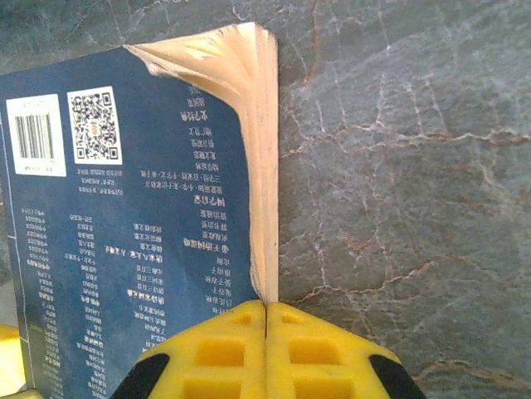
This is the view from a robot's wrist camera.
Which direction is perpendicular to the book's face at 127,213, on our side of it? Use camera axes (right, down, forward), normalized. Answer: x=-0.43, y=0.13, z=-0.89
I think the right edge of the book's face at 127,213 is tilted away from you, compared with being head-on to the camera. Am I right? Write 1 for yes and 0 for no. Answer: 0
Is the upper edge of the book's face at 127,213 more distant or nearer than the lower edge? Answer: nearer
